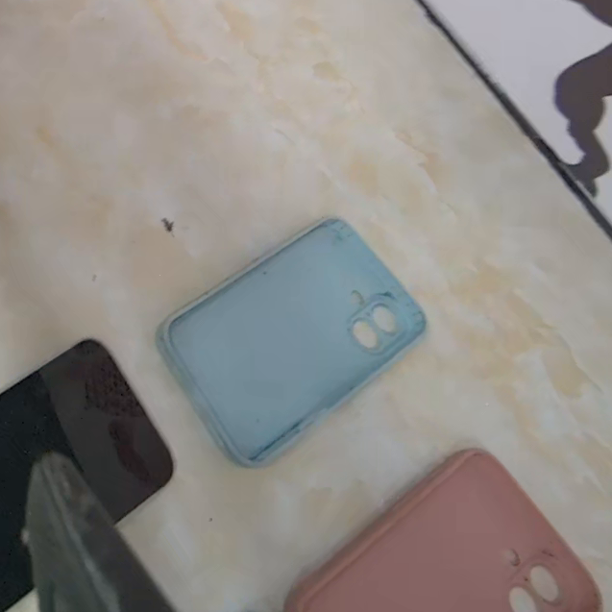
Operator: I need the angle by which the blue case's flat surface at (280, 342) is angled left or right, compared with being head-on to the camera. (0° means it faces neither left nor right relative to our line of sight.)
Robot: 37 degrees right
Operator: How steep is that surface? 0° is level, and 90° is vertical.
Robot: 0 degrees
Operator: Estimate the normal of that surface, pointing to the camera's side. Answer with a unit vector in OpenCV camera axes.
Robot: (0.60, -0.30, -0.75)
